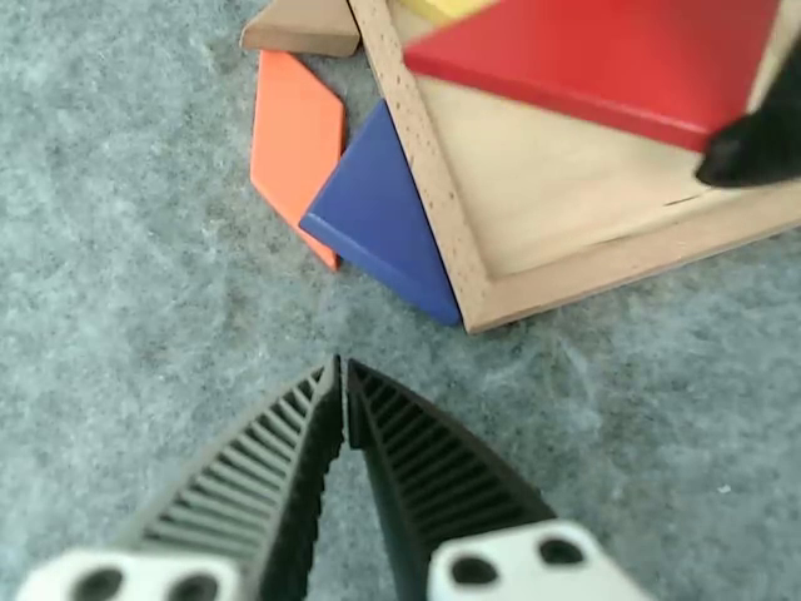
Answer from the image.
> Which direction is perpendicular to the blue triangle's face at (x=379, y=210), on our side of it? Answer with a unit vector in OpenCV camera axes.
x=0.01, y=-0.18, z=-0.98
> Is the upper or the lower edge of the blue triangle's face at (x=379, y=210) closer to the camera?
lower
